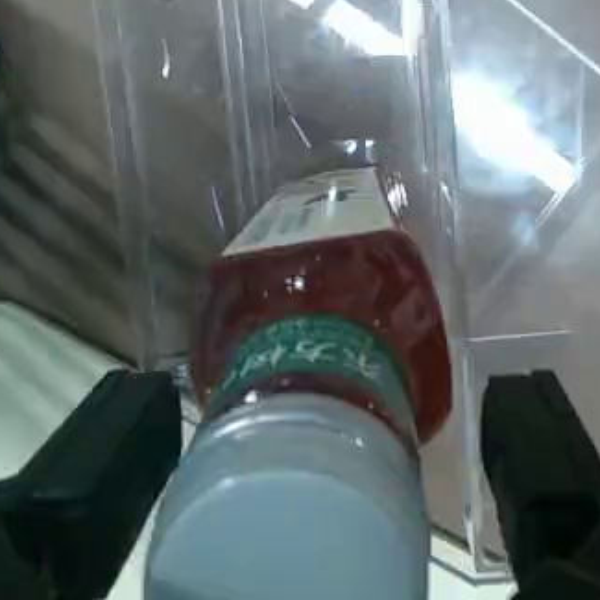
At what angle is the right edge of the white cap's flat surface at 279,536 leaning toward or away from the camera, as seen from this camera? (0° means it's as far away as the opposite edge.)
7° toward the camera
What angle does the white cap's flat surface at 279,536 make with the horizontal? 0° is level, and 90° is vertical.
5°
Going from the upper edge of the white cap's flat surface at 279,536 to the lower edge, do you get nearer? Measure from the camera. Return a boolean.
false
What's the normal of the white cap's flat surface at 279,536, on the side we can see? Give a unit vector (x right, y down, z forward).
(-0.09, 0.21, -0.97)
